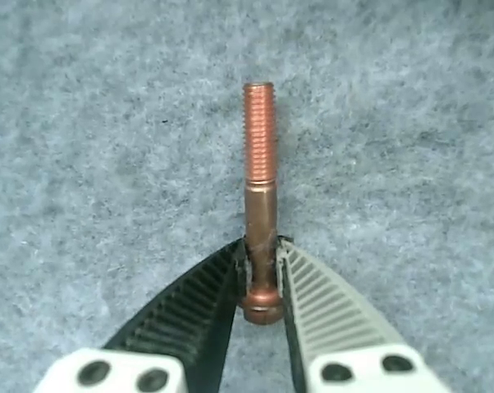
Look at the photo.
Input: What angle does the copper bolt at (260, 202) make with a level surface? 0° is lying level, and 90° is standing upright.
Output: 1 degree
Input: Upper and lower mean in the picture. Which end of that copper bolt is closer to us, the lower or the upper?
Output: upper
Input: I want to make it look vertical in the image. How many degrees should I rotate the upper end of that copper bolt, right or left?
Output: turn it right by 1 degree
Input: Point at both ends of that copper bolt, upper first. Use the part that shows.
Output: (258, 83) and (263, 323)
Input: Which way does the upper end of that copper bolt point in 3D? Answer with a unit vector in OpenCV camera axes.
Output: x=-0.03, y=-0.96, z=-0.27
